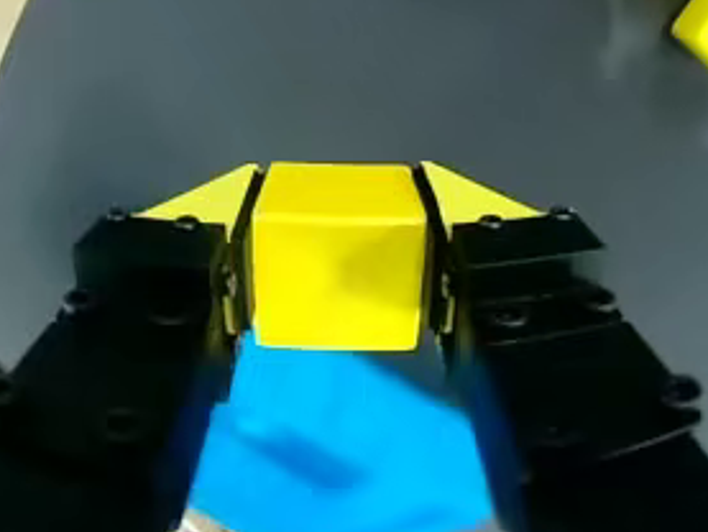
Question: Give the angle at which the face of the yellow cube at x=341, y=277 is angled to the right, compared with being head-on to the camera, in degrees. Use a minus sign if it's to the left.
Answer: -3

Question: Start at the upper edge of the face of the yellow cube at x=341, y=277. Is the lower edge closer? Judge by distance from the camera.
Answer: Nope

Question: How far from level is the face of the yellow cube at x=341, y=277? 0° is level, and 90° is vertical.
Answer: 11 degrees

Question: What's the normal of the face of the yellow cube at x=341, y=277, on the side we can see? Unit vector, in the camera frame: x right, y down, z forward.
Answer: (-0.01, 0.56, -0.83)

